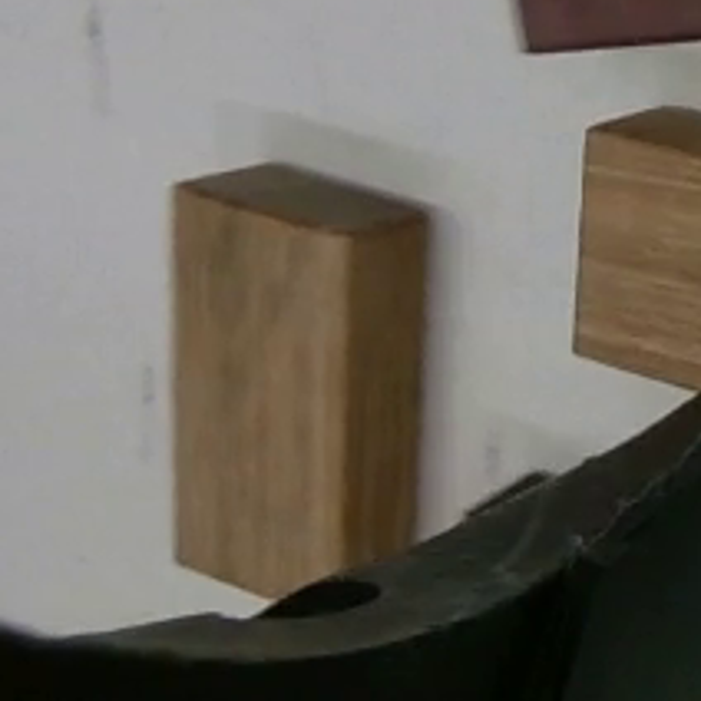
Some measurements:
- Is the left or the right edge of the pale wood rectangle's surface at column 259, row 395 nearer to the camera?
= The right edge
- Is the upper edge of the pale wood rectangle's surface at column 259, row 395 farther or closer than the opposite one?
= Closer
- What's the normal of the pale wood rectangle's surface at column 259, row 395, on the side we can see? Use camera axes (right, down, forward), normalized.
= (-0.68, 0.30, -0.67)
